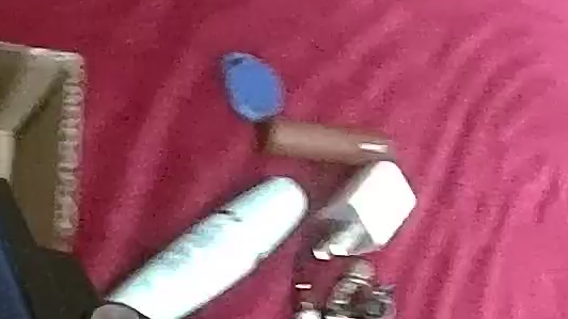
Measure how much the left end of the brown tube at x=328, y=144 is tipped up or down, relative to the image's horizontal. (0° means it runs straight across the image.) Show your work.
Ends: left x=261, y=136; right x=395, y=152
Result: 7° up
